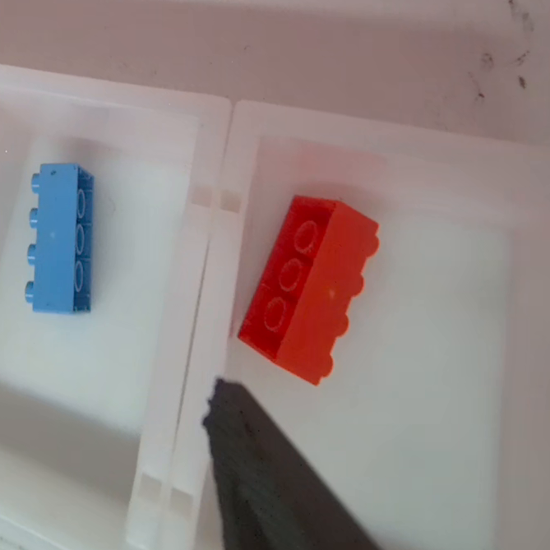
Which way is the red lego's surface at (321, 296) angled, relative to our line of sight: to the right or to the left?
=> right
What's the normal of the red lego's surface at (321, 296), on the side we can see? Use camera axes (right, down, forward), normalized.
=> x=0.46, y=0.16, z=-0.87
